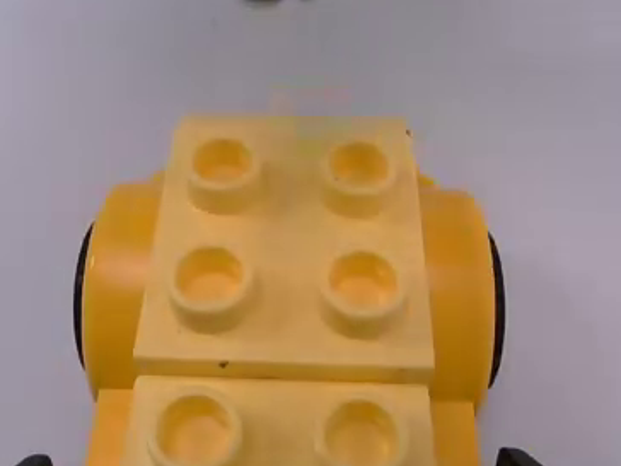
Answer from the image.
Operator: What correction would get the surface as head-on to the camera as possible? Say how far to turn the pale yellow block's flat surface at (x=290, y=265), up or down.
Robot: turn it 29° down
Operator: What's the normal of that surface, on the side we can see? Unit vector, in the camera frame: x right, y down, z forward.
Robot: x=0.04, y=-0.53, z=-0.85
